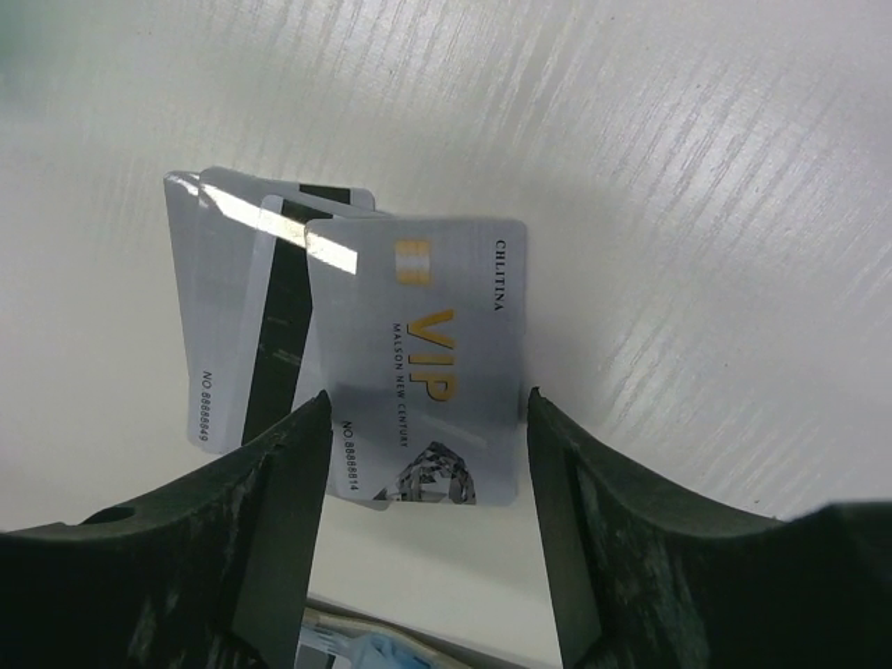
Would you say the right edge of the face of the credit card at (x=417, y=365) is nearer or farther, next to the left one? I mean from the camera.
nearer
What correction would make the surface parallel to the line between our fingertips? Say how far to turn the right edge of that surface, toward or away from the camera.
turn it away from the camera by 7°
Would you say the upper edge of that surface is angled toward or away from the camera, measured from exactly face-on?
toward the camera
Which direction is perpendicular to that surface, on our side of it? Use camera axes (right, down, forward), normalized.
[-0.12, 0.39, -0.91]
